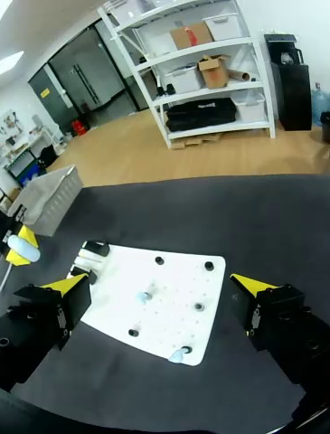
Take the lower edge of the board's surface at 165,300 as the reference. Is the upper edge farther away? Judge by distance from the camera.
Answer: Yes.
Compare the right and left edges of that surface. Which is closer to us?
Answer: The right edge.
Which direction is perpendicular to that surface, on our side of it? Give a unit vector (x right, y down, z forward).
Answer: x=-0.36, y=-0.61, z=-0.71
